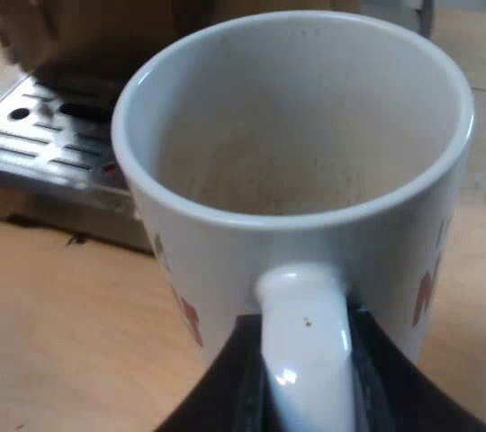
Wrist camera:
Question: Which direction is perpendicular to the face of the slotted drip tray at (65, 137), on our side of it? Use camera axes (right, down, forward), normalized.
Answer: [-0.16, -0.67, -0.73]

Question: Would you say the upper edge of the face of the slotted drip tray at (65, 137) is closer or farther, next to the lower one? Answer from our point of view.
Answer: Farther

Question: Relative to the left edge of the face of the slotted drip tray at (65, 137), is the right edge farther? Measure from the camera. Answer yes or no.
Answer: No

